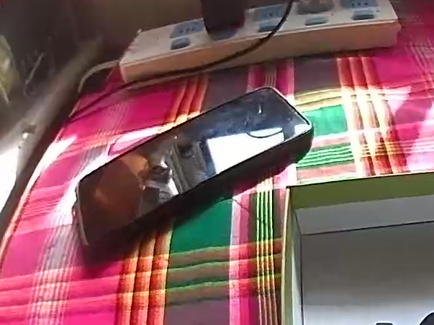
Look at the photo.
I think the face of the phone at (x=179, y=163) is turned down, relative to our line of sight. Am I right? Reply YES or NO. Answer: NO
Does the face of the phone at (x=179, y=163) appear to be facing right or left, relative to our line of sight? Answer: Left.
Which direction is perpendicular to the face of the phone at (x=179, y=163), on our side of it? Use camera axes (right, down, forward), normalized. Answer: (-0.27, -0.75, -0.61)
